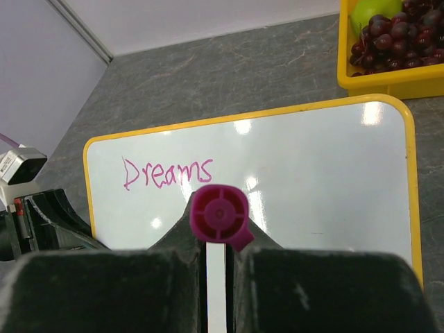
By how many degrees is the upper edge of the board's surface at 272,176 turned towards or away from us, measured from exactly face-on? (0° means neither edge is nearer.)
6° towards us
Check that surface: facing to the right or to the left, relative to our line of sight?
to the left
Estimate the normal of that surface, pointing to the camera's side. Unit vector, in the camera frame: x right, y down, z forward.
[-0.44, 0.07, -0.89]
